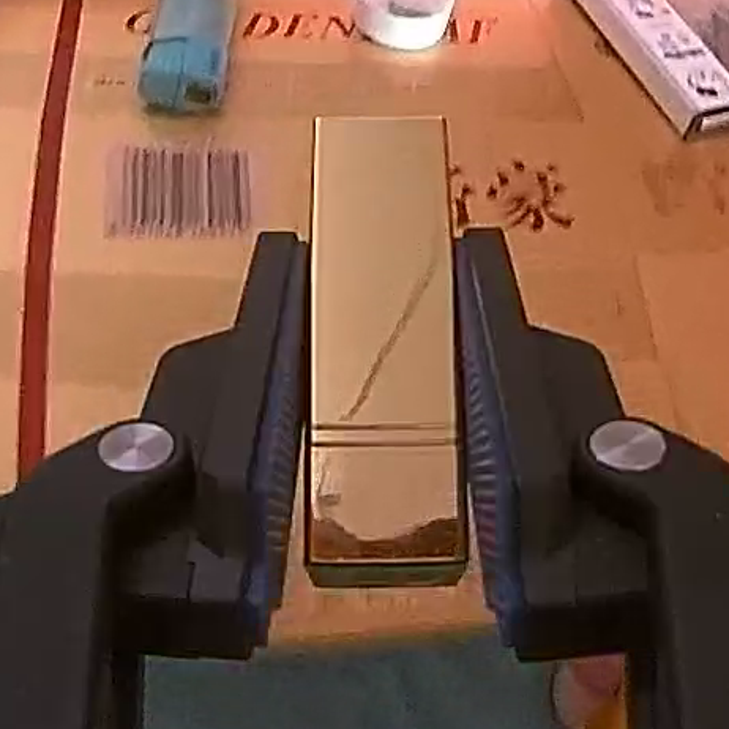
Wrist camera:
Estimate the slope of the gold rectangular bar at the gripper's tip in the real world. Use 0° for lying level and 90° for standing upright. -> 7°
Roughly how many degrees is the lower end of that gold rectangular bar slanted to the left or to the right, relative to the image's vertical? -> right by 3°
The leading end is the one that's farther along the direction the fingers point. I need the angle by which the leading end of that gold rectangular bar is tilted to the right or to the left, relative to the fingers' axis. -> left by 3°
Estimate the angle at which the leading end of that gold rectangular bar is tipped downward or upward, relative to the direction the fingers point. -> up by 34°
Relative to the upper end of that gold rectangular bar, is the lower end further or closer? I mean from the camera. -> closer
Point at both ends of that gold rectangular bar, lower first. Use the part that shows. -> (394, 585) and (370, 116)
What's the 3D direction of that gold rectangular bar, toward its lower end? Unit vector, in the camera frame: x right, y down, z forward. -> x=0.04, y=0.94, z=-0.34
